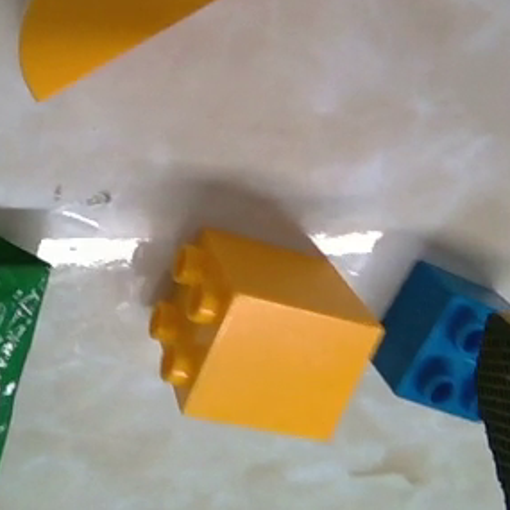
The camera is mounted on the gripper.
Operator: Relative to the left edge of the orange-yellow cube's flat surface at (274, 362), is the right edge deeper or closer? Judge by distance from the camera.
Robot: Deeper
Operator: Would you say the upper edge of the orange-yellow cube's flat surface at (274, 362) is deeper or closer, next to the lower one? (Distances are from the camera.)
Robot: Closer
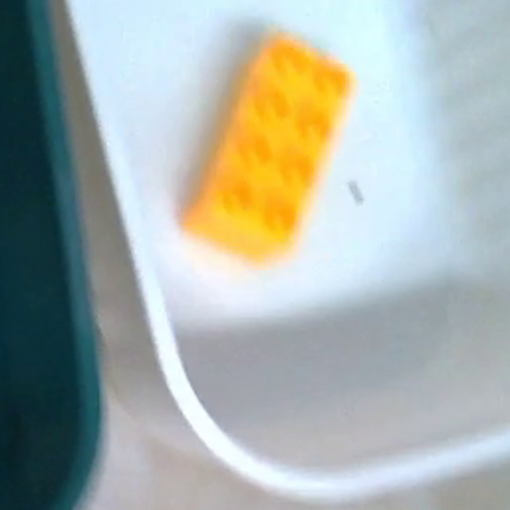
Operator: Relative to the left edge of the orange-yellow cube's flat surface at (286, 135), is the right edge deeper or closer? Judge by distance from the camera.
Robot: Deeper
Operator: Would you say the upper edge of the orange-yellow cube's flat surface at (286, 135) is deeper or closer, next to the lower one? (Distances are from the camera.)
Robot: Deeper
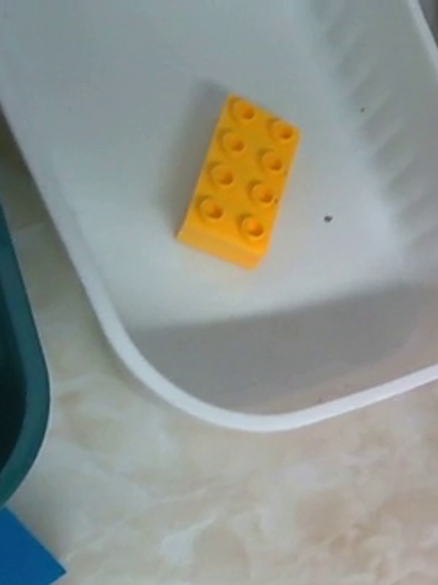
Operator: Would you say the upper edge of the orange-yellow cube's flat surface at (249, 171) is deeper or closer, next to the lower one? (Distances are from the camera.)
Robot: Deeper
